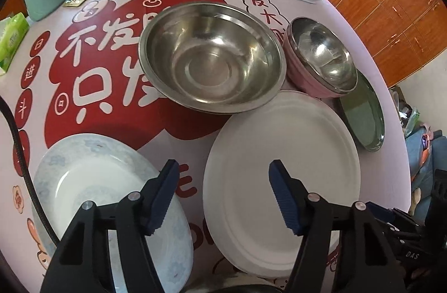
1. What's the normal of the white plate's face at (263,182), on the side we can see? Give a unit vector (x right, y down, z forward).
(0.23, -0.17, -0.96)
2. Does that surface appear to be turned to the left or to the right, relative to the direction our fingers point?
right
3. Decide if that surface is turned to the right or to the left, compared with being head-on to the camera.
right
